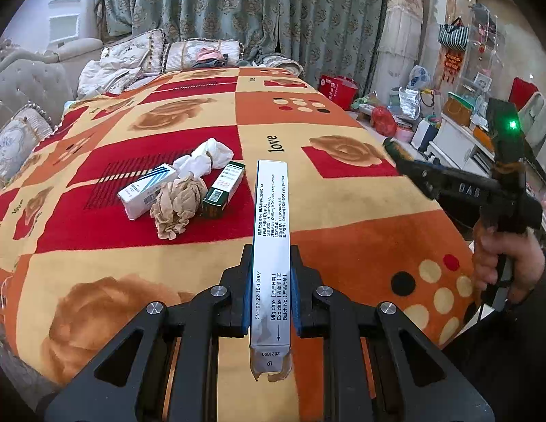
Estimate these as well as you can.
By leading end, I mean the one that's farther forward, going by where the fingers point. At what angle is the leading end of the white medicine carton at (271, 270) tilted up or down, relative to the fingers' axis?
up by 42°

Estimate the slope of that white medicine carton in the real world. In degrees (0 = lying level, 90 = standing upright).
14°

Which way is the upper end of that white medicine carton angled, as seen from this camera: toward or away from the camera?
away from the camera

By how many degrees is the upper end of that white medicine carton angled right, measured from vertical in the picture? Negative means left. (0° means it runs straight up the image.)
2

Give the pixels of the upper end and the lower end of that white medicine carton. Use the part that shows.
(274, 160) and (268, 378)

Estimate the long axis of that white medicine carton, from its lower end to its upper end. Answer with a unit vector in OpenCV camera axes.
[0.02, -0.87, 0.50]

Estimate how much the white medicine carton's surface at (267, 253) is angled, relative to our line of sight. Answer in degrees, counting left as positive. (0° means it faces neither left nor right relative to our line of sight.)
-10

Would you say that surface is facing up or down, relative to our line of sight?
up

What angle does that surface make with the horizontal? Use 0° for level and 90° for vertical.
14°

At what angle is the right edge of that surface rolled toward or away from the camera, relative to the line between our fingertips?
away from the camera by 9°

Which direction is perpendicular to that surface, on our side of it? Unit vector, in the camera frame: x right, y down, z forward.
[0.18, -0.49, -0.85]

